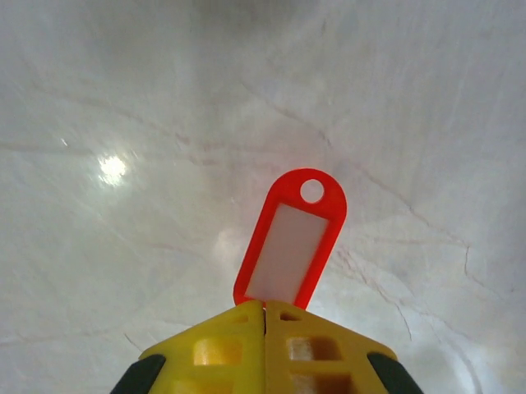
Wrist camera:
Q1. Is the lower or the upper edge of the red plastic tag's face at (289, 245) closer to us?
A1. upper

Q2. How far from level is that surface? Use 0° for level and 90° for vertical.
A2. 15°

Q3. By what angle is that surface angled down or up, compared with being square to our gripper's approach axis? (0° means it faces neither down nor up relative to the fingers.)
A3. 9° up

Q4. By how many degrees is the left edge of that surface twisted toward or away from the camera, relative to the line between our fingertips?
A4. 3° toward

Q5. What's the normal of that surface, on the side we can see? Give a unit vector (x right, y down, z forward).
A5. x=0.05, y=0.30, z=-0.95

